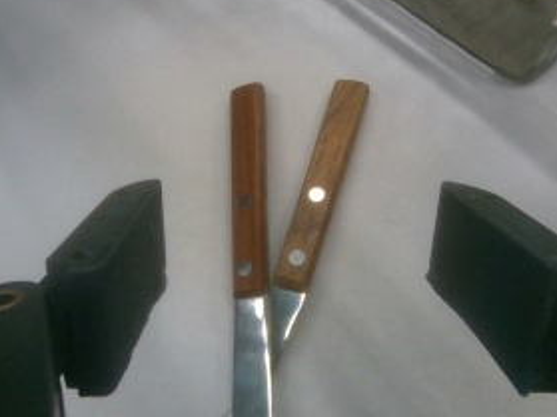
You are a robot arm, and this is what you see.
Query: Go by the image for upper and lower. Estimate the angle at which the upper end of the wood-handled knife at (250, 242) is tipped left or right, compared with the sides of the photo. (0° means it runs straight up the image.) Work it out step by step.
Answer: Ends: upper (244, 84); lower (255, 416)
Result: Left by 2°.
